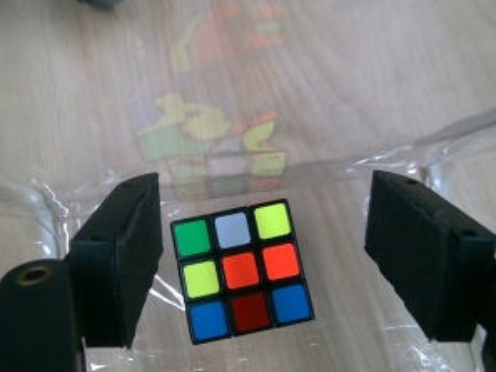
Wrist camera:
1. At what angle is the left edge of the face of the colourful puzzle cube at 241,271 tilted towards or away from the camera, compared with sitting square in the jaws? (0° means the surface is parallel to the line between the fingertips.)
away from the camera by 2 degrees
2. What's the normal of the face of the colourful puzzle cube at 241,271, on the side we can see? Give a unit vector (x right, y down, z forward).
(0.01, -0.11, -0.99)
